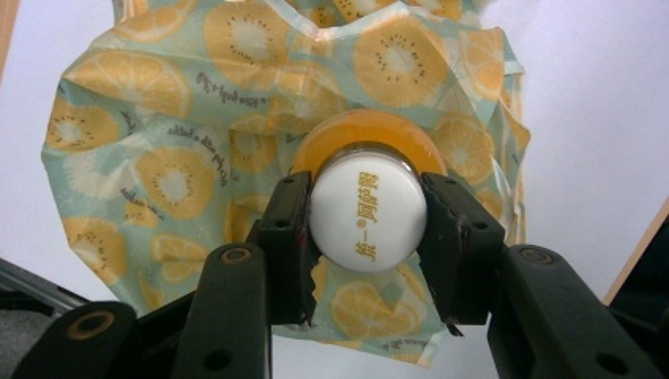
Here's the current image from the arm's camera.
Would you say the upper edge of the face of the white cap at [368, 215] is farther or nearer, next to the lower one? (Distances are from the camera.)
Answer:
Nearer.
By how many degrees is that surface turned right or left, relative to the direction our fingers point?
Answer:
4 degrees left.
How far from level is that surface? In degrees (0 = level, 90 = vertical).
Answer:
3 degrees.
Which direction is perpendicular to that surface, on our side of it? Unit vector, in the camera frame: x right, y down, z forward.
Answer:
x=-0.07, y=0.19, z=-0.98
